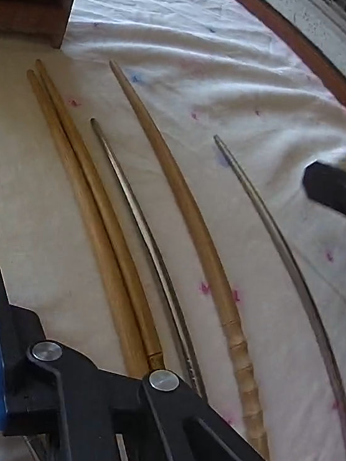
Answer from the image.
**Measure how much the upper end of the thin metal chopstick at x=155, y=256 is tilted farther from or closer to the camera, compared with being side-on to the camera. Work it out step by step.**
Ends: upper x=92, y=118; lower x=200, y=399
Axis, lower to upper (right, down, forward): [-0.41, -0.86, 0.30]
Result: farther from the camera by 18°

